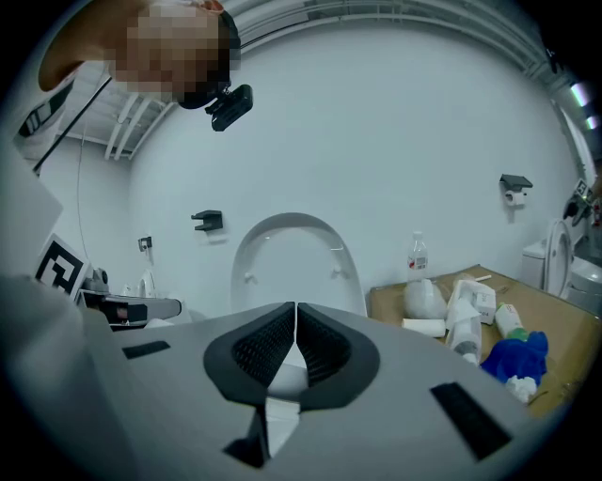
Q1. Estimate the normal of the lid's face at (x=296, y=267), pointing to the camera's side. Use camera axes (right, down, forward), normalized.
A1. [-0.21, -0.09, -0.97]

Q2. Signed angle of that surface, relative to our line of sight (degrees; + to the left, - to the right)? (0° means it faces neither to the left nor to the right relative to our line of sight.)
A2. 14

